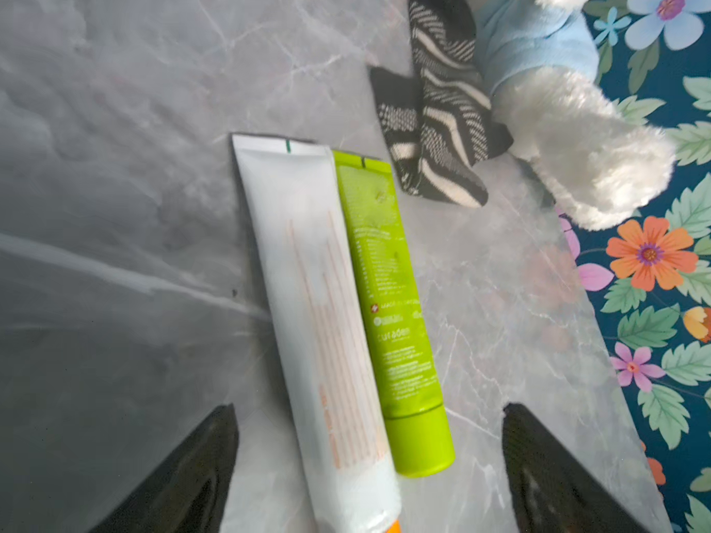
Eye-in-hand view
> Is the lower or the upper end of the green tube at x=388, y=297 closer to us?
lower
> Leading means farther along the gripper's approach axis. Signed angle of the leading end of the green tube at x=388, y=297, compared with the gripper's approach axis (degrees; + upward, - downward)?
42
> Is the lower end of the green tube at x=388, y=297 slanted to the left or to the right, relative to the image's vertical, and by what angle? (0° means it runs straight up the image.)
right by 12°
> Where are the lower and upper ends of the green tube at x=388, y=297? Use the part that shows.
x=427, y=476 and x=355, y=146
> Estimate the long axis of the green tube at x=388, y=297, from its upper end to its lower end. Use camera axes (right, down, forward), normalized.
x=0.20, y=0.94, z=-0.27
